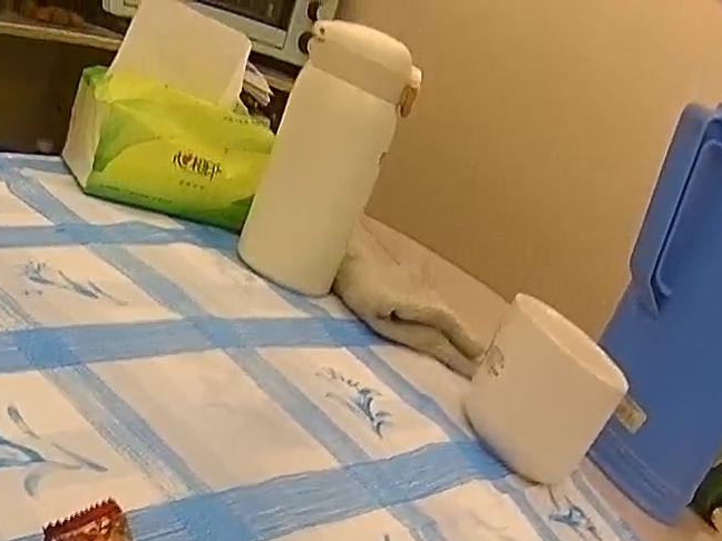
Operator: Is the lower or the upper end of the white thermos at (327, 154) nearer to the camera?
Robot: upper
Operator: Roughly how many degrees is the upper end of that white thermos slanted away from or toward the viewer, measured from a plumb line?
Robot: 0 deg
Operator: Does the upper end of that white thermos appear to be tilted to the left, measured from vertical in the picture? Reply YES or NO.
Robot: NO
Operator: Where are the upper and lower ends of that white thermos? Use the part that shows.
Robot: (376, 29) and (271, 281)
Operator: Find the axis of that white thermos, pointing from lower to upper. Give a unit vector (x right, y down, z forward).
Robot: x=0.47, y=-0.84, z=-0.25
